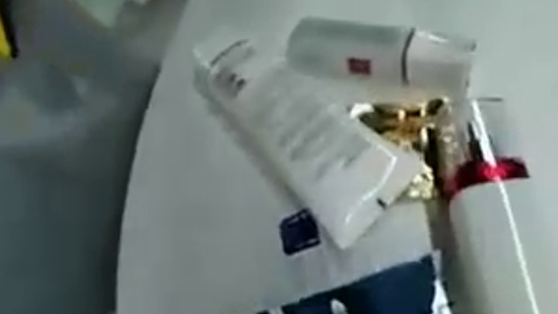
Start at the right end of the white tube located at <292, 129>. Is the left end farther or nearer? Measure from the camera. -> farther
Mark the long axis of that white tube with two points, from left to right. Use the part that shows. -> <205, 40> and <385, 214>
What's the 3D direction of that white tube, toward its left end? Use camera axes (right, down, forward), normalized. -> x=-0.61, y=-0.60, z=0.52
